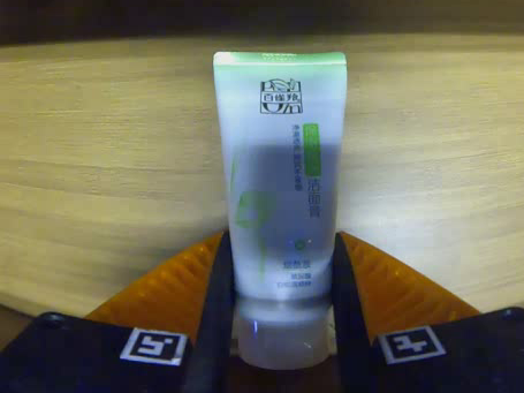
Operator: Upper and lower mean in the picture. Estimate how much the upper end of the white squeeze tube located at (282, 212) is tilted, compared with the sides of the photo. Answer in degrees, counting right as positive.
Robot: -2
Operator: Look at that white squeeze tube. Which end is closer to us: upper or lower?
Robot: Upper.
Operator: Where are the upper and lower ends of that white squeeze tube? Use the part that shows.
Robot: (278, 50) and (288, 370)
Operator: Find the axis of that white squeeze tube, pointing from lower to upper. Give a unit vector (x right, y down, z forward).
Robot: x=-0.03, y=-0.95, z=-0.31
